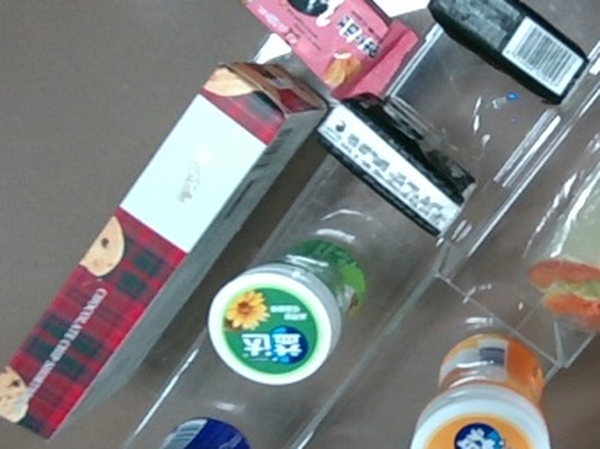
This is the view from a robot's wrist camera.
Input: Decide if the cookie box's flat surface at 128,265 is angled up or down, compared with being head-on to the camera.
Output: down
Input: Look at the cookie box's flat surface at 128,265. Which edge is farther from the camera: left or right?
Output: left
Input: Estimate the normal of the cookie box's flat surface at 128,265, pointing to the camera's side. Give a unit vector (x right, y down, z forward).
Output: (-0.28, 0.21, -0.94)
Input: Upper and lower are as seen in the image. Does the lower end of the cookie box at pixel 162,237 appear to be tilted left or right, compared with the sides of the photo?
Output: left
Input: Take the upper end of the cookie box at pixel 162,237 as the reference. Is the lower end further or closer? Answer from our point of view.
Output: further
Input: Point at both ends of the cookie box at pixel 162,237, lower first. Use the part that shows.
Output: 29,431 and 279,66
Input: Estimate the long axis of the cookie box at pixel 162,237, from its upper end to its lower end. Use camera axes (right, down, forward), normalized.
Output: (-0.54, 0.77, 0.33)
